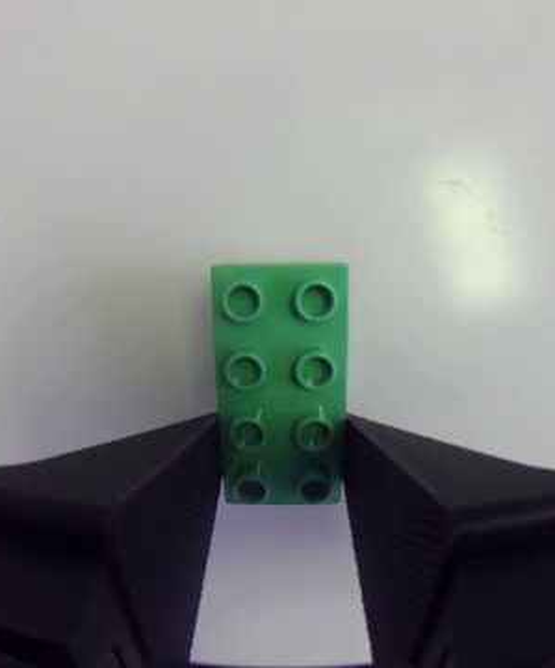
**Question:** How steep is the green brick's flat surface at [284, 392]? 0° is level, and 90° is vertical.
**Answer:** 5 deg

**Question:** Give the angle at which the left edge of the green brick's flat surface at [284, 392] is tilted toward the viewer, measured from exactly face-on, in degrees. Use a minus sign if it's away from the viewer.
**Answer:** -1

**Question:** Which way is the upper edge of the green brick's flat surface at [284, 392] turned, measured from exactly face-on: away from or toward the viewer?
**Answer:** Toward

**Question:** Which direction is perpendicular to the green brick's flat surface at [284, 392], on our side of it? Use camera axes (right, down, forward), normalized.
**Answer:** (-0.04, 0.13, -0.99)

